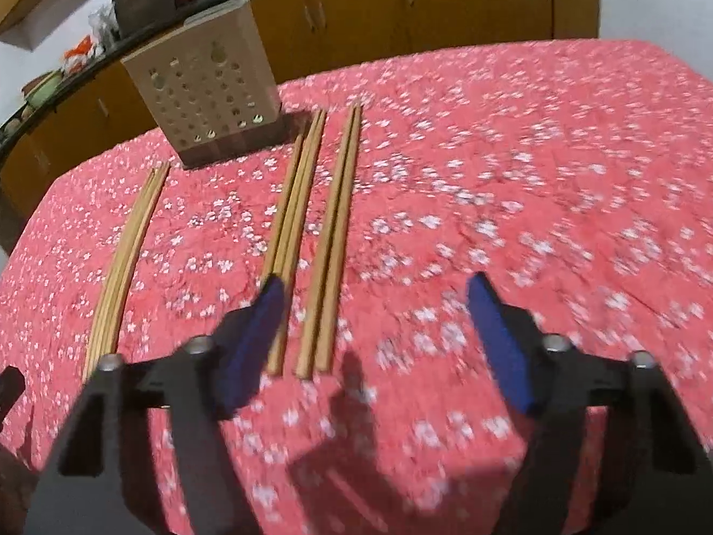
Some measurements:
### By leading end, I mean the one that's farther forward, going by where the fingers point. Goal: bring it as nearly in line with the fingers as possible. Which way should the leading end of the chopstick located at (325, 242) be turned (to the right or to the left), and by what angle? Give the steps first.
Ends: upper (354, 105); lower (303, 379)
Axis, lower to upper (right, down, forward): (0.09, -0.84, 0.54)
Fingers: (0.06, -0.45, 0.89)
Result: Turn it to the left by 3 deg

